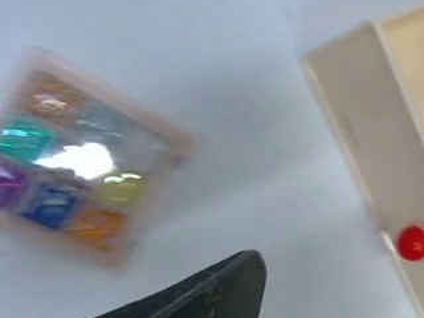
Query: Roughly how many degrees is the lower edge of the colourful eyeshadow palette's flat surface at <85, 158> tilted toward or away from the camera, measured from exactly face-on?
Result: toward by 4°
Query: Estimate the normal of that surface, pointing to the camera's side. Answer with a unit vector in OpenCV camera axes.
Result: (0.26, -0.07, -0.96)
